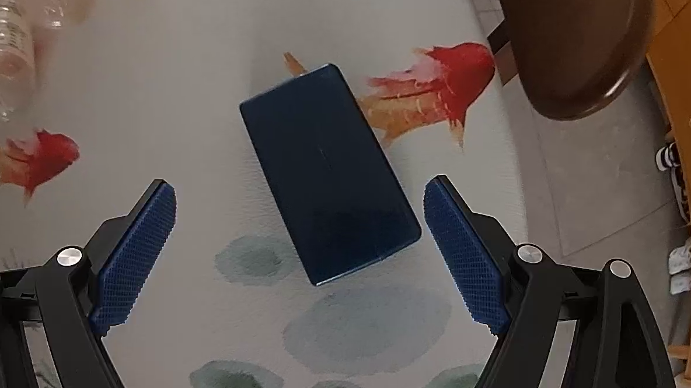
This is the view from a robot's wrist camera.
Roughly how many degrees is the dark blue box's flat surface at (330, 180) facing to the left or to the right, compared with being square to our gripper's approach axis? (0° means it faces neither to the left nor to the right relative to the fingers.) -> 10° left
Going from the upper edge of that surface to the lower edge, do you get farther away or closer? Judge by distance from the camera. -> closer
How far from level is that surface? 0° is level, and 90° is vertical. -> 2°
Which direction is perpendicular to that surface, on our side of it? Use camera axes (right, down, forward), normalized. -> (-0.01, -0.12, -0.99)
